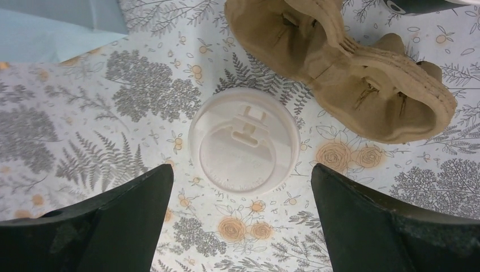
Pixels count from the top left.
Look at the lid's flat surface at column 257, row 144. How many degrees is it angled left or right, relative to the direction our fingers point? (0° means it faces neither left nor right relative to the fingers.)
12 degrees left

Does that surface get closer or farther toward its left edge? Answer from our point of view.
farther

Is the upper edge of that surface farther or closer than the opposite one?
closer

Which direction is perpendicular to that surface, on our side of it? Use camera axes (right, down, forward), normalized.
x=-0.20, y=0.33, z=-0.92

